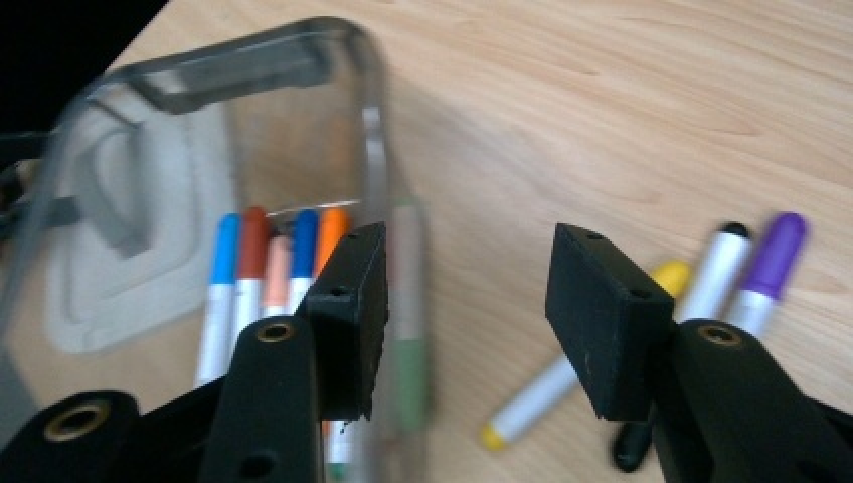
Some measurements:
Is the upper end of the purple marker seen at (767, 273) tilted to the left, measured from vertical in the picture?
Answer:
no
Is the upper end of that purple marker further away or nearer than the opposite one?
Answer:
further away
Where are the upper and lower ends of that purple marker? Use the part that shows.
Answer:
(795, 214) and (741, 330)
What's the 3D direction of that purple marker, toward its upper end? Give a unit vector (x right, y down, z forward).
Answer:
x=0.51, y=-0.85, z=0.14
